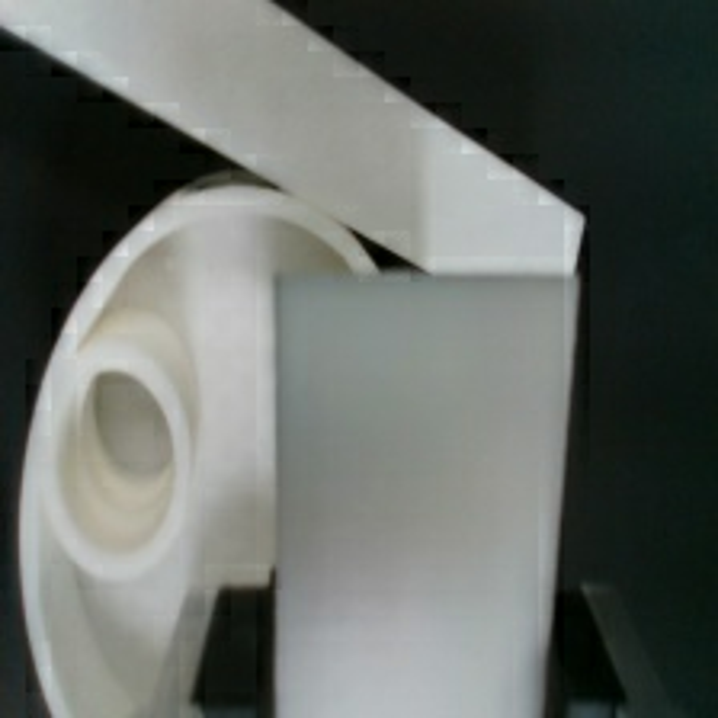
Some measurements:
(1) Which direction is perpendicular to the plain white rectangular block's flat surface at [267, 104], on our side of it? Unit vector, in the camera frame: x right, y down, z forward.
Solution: (0.21, 0.26, -0.94)
